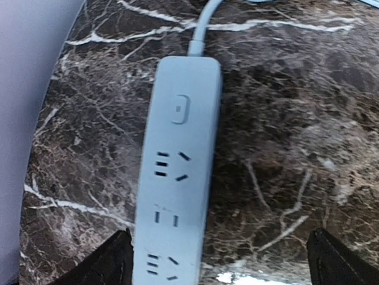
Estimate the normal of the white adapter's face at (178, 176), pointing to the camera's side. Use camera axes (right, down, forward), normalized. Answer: (-0.24, -0.09, -0.97)
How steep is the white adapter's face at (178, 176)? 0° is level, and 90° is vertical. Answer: 0°
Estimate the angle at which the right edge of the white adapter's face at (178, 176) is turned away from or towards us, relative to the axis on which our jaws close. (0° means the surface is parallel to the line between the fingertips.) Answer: towards us by 6°
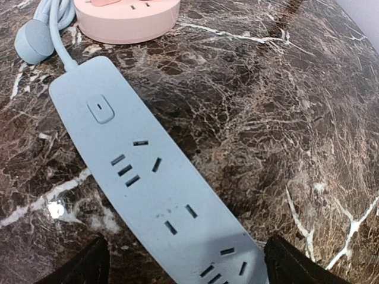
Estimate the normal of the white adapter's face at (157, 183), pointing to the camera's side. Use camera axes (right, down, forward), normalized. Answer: (0.19, -0.34, -0.92)
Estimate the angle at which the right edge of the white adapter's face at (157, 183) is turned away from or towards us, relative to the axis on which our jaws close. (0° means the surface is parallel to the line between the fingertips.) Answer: away from us by 11°
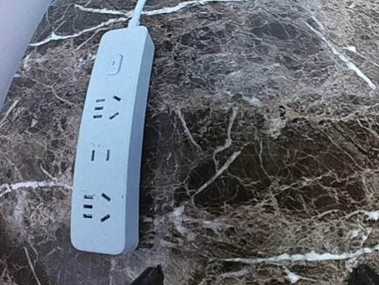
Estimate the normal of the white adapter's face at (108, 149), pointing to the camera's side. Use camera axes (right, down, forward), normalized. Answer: (-0.22, -0.29, -0.93)
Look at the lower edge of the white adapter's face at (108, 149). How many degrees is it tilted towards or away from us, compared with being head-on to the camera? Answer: towards us by 18°
